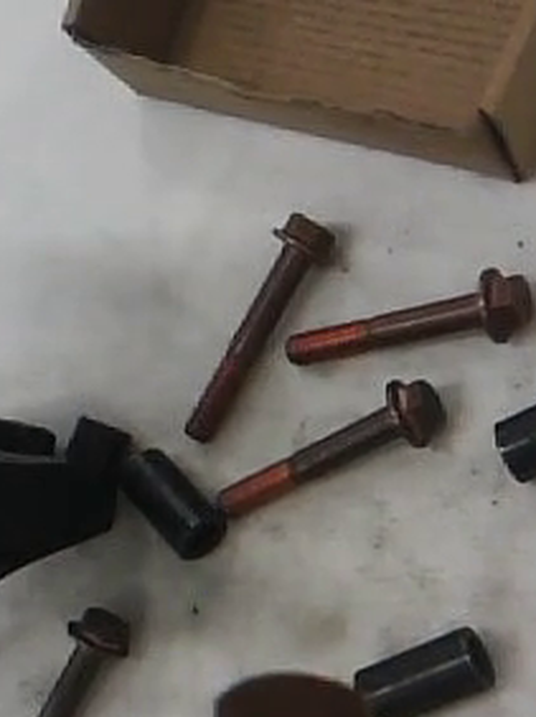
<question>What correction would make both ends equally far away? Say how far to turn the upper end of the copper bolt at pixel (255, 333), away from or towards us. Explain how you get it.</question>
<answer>Ends: upper (316, 223); lower (196, 440)
Axis, lower to upper (right, down, forward): (0.49, -0.87, -0.07)
Result: turn it 4 deg away from us</answer>
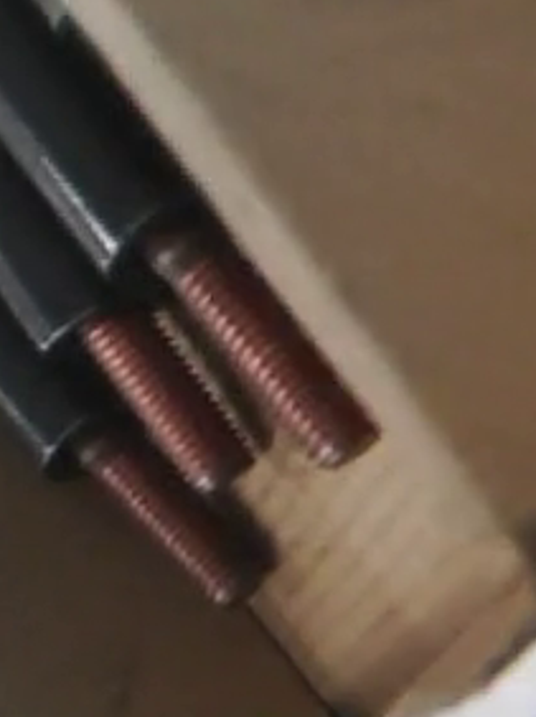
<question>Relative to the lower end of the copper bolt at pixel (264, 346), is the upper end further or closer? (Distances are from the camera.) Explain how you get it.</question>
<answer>Ends: upper (168, 228); lower (353, 457)
Axis, lower to upper (right, down, forward): (-0.58, -0.77, 0.27)
Result: further</answer>
